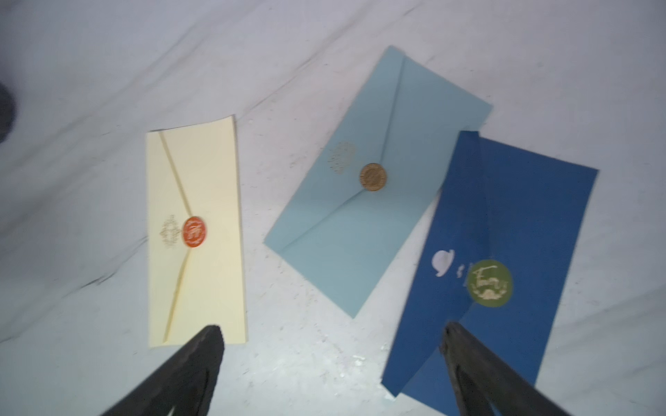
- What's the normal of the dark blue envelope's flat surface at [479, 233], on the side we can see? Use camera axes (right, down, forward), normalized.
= [-0.15, -0.08, -0.99]
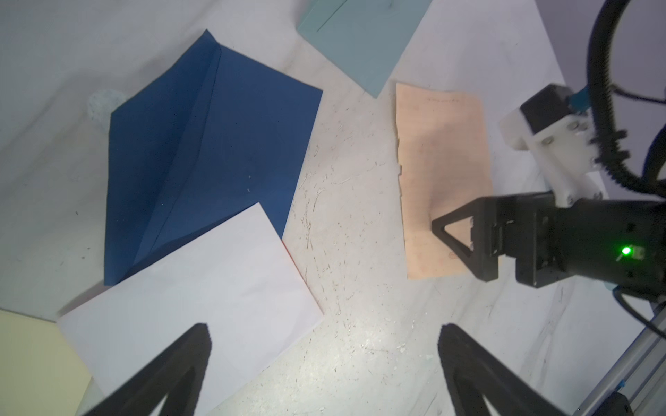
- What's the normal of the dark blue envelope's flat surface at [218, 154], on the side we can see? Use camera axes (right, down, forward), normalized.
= [0.32, -0.09, -0.94]
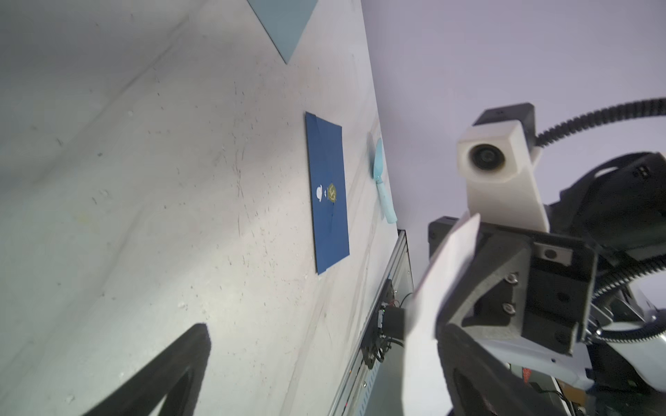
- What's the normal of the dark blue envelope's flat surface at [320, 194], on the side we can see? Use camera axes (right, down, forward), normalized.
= [0.87, -0.03, -0.50]
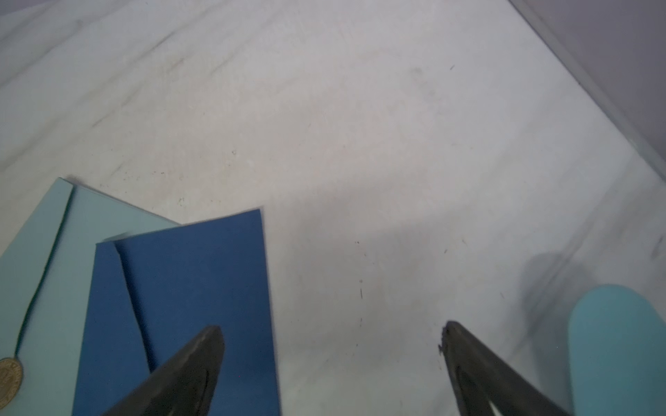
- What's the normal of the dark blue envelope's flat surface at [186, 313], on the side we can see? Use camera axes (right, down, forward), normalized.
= [-0.03, -0.34, -0.94]
